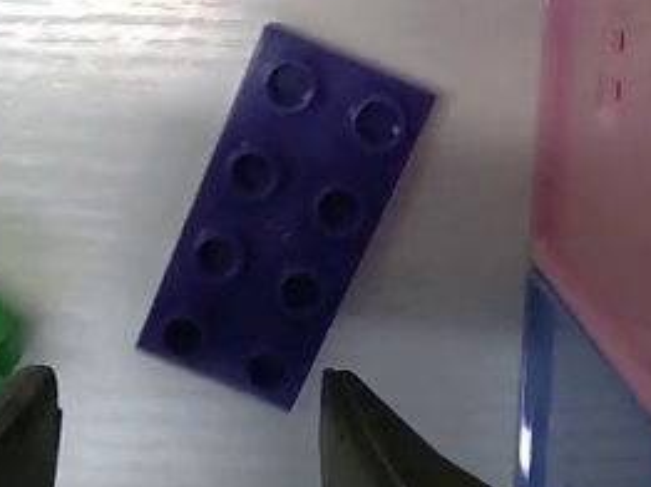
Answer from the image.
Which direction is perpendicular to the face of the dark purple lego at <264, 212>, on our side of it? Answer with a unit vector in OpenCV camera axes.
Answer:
(-0.04, 0.19, -0.98)
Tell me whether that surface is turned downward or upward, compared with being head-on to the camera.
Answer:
down
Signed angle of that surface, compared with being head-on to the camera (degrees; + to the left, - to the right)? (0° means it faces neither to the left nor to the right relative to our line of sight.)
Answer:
6
